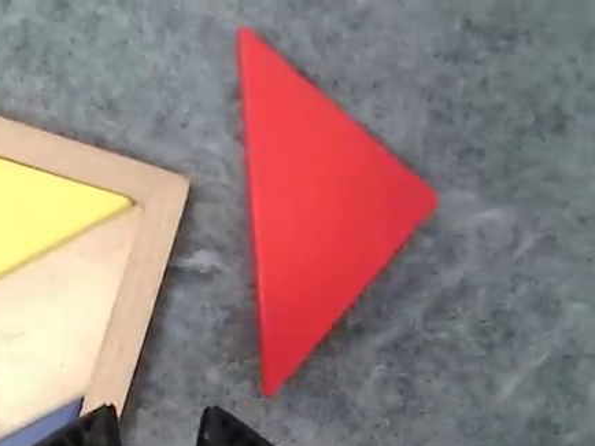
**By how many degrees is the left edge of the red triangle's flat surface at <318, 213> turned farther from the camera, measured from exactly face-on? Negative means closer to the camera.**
-15

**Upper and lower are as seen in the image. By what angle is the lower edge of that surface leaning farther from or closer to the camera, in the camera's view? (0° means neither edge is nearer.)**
8° closer

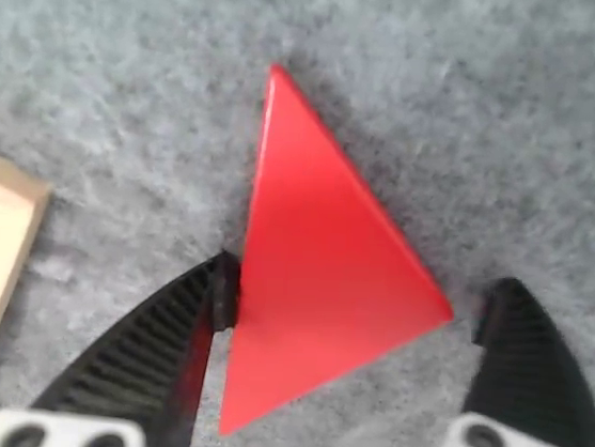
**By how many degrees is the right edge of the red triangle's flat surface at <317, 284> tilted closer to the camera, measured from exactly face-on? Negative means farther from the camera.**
-2

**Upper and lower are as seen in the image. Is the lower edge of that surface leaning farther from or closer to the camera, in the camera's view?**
farther

